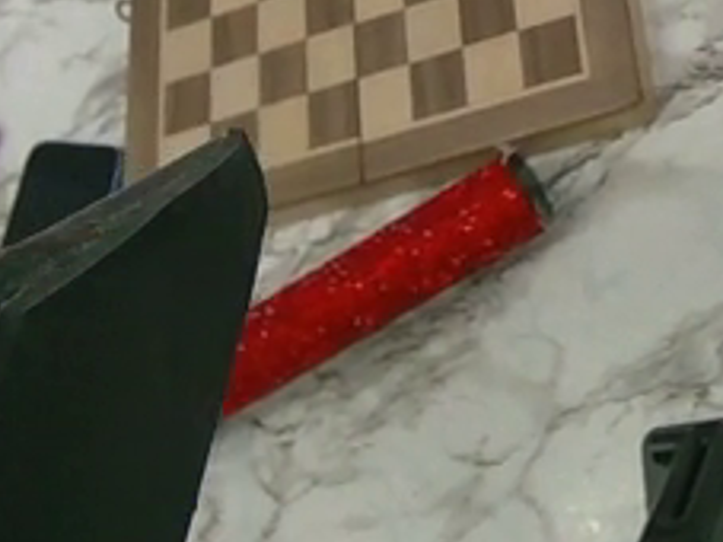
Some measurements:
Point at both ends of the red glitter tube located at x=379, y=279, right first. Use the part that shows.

x=538, y=183 and x=207, y=383

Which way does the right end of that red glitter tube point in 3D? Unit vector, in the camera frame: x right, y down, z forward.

(0.79, -0.47, -0.39)

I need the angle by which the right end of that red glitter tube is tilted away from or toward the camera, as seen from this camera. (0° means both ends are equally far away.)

toward by 23°

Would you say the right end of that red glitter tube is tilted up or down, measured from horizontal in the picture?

up

